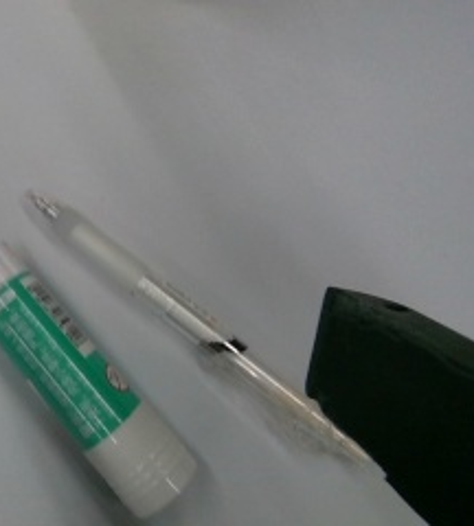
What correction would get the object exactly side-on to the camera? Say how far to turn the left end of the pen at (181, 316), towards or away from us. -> turn it 8° away from us
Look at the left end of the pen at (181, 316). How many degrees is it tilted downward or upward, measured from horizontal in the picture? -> 40° upward
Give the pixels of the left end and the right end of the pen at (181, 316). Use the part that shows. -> (29, 190) and (377, 477)
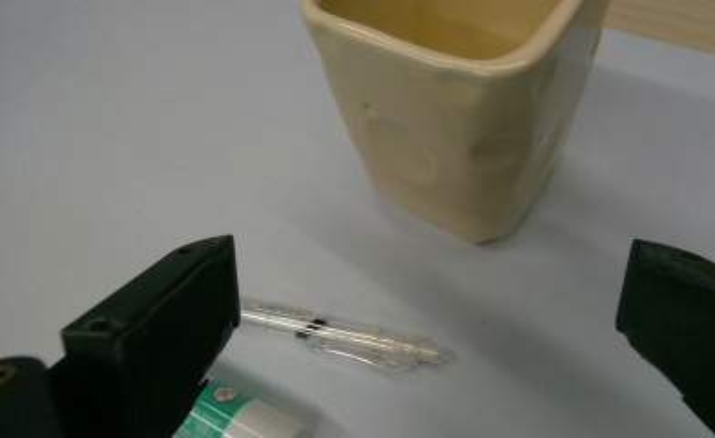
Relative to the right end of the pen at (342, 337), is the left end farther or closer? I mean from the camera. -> farther
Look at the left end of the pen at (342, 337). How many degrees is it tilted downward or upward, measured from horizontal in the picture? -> 15° upward
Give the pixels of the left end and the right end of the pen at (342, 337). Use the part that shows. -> (239, 309) and (444, 365)
